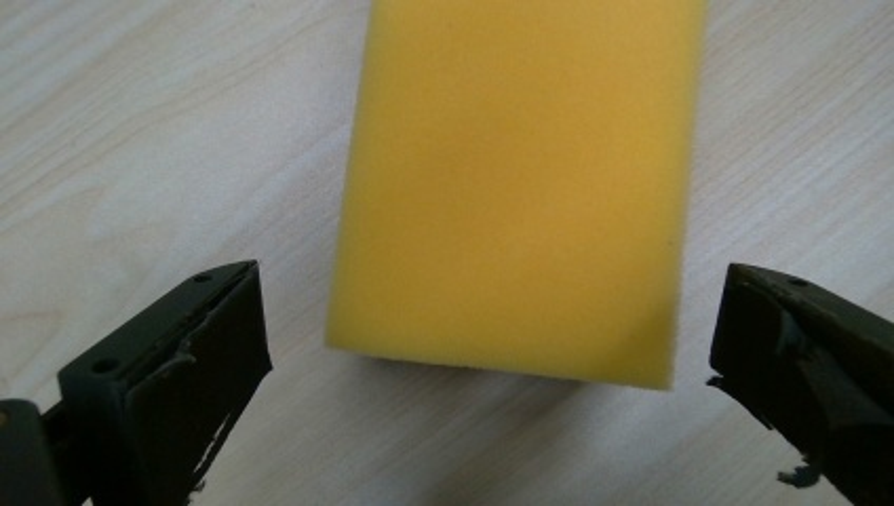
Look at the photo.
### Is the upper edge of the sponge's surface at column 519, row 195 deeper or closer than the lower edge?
Deeper.

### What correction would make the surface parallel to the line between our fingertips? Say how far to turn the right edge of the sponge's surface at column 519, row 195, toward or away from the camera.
Turn it away from the camera by 3°.

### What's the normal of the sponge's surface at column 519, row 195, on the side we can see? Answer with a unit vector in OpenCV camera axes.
(-0.05, -0.09, -0.99)

